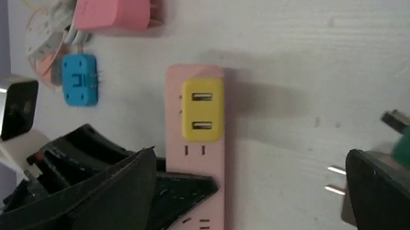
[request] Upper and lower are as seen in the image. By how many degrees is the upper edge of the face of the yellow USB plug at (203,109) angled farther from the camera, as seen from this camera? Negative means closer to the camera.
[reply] -6
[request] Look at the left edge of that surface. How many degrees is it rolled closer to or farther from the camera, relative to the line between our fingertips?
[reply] 2° closer to the camera
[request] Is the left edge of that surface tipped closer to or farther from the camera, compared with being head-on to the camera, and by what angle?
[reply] 6° farther from the camera
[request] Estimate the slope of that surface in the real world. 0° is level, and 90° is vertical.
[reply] 42°
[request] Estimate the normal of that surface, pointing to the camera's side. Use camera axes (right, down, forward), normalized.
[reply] [-0.10, 0.12, -0.99]
